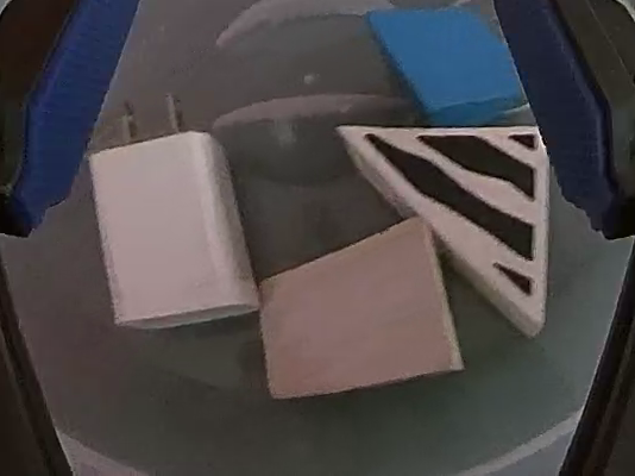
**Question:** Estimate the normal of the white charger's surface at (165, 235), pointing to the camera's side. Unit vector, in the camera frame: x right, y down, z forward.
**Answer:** x=-0.17, y=-0.18, z=-0.97

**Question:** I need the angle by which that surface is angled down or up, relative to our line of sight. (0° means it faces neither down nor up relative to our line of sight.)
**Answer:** 12 deg up.

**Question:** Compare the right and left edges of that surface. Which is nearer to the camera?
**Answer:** The right edge.

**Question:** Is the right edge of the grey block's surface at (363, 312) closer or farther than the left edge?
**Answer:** Closer.

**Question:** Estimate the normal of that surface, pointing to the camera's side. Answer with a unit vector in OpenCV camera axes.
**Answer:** x=-0.79, y=0.03, z=-0.61

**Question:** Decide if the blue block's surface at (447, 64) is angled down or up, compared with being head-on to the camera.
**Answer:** Up.

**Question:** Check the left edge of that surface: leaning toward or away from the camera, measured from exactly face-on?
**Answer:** Toward the camera.

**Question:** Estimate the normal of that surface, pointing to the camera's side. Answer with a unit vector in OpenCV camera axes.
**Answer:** x=0.43, y=-0.49, z=-0.76

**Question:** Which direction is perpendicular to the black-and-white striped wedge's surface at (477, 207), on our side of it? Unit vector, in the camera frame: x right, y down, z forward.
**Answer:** x=-0.19, y=-0.26, z=-0.95

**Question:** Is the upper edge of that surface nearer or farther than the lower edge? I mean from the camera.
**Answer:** Farther.

